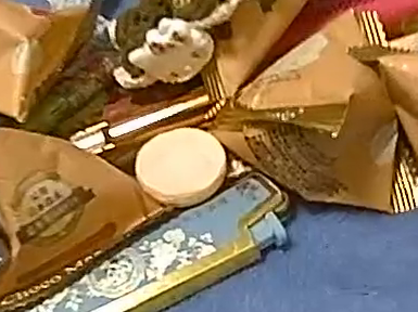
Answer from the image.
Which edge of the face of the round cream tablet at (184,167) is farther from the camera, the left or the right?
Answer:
Left.
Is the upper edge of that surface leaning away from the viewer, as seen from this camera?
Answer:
Yep.
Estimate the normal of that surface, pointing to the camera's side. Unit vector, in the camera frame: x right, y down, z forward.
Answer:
[-0.12, -0.60, -0.79]
